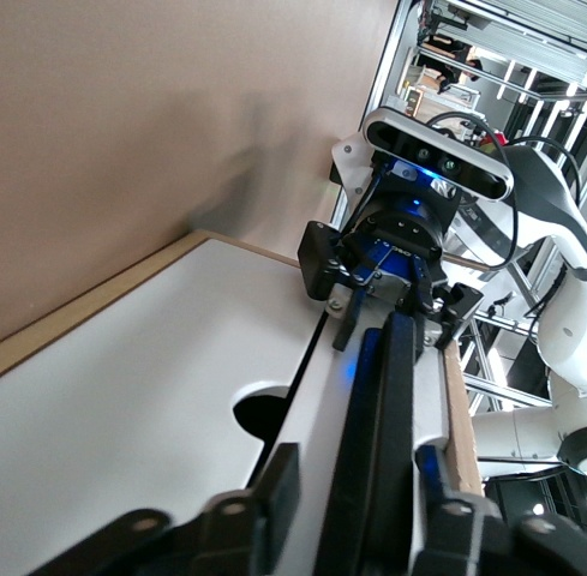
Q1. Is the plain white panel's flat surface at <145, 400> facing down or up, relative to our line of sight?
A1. Up

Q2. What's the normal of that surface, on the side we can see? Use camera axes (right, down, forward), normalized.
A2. x=0.22, y=-0.86, z=-0.45

